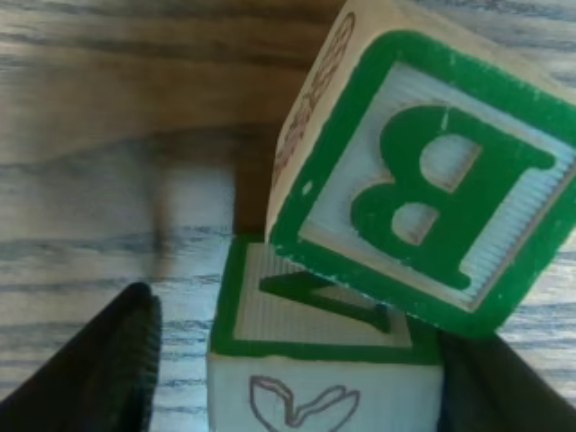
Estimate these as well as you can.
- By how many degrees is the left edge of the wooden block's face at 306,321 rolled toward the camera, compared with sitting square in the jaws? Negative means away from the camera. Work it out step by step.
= Normal (right, down, forward): x=0.01, y=-0.84, z=-0.55
Line between the fingertips: x=1.00, y=0.01, z=0.02
Result: 0
